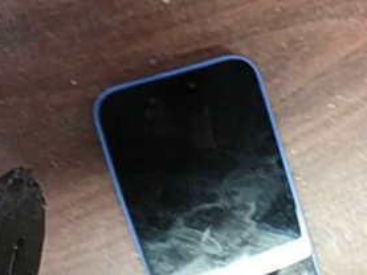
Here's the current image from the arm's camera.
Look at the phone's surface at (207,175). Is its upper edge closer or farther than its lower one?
closer

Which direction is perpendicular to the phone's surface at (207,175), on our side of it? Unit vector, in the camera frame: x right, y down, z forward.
x=0.00, y=0.15, z=-0.99

